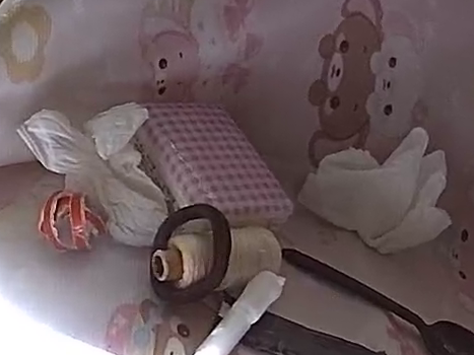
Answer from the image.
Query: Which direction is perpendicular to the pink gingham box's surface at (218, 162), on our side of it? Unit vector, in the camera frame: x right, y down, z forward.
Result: x=0.38, y=-0.71, z=-0.59
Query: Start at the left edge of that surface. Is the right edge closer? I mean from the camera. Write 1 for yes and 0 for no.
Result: 0
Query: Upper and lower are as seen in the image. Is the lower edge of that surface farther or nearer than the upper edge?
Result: nearer
